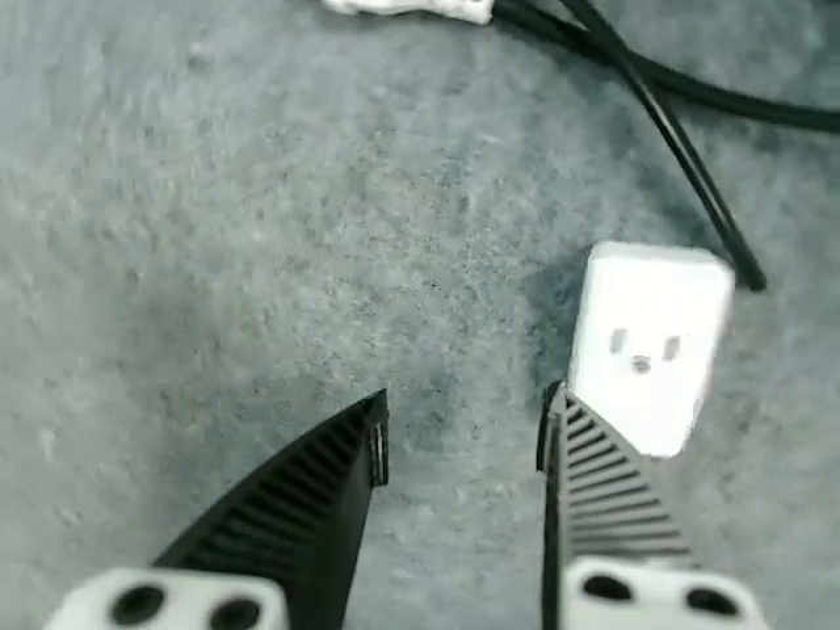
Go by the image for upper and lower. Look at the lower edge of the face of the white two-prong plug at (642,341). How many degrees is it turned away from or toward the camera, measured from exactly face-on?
Away from the camera by 23°
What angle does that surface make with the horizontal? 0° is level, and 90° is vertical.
3°
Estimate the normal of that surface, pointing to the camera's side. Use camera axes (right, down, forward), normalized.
(-0.25, 0.34, -0.91)
